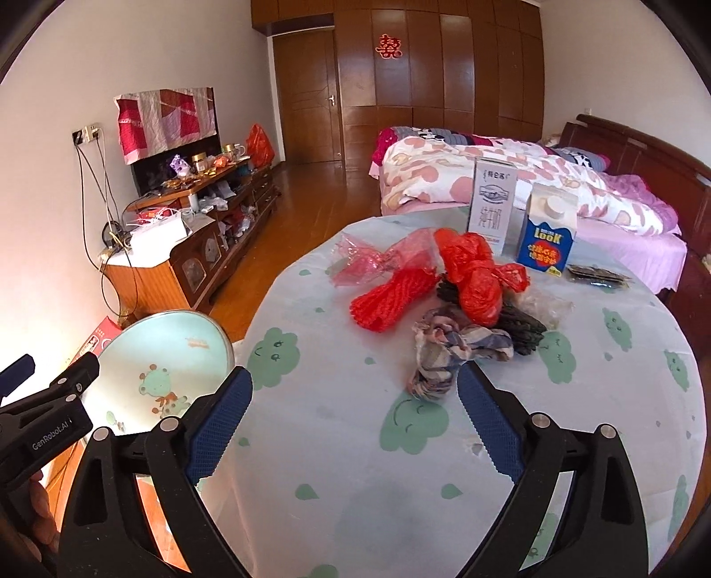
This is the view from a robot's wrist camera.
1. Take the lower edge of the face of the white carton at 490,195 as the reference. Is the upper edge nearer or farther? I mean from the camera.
nearer
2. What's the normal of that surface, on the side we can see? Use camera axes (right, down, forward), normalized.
[-0.34, 0.60, -0.72]
